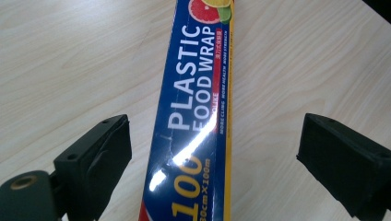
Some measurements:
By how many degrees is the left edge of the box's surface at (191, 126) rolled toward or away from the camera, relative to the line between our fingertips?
4 degrees toward
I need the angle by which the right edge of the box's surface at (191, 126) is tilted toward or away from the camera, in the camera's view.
3 degrees away
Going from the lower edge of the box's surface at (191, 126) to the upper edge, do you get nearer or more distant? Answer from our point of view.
more distant
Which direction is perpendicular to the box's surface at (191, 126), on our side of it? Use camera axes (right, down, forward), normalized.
[0.08, -0.36, -0.93]
